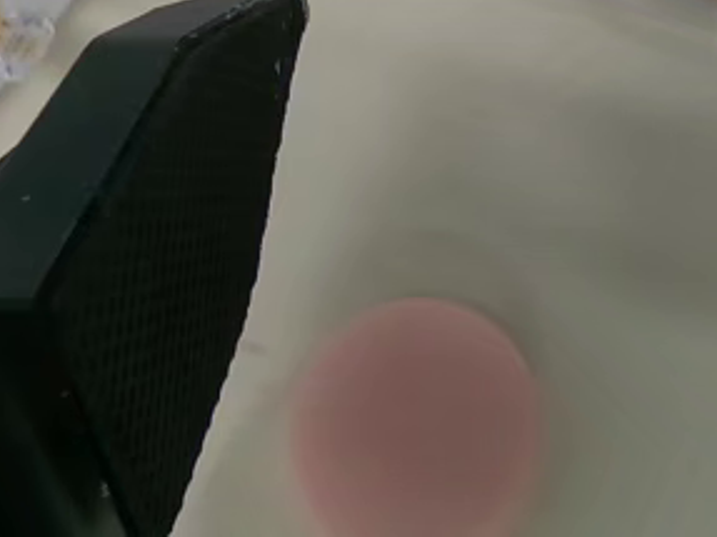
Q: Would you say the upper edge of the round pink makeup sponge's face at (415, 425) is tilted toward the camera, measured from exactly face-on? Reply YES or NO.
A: NO
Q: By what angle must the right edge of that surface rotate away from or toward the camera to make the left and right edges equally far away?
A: 0 degrees.
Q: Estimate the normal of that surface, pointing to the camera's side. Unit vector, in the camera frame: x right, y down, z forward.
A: (-0.04, -0.37, -0.93)
